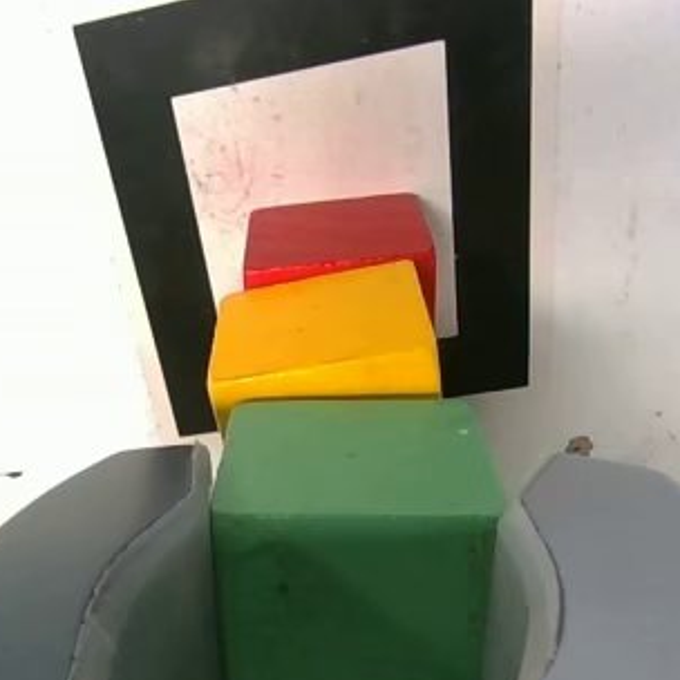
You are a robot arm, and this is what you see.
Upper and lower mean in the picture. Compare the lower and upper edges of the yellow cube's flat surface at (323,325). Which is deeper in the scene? Upper.
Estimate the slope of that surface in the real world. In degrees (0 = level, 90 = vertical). 89°.
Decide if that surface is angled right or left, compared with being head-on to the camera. Left.
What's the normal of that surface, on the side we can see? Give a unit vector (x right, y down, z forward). (-0.12, -0.91, -0.41)
